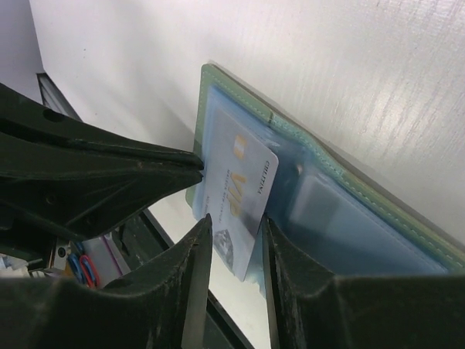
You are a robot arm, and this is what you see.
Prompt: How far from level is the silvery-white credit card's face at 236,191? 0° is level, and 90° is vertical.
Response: 5 degrees.

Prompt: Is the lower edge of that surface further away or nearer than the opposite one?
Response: Further away.

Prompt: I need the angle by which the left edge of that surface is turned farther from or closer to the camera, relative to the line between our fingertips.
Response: Farther by 53 degrees.

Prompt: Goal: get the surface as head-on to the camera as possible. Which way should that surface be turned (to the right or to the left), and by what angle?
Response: Turn it right by 57 degrees.

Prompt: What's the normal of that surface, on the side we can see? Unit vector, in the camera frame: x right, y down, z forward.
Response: [-0.83, 0.19, -0.53]

